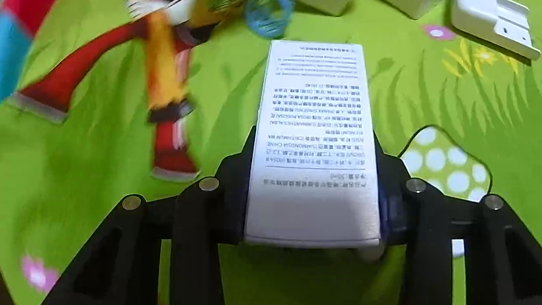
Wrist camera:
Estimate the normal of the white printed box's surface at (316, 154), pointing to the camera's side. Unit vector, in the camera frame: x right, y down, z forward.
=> (-0.10, -0.37, -0.92)
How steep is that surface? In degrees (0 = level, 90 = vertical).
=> 1 degree
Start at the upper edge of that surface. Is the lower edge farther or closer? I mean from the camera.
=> closer
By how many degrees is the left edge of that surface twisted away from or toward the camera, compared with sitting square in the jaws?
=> toward the camera by 1 degree
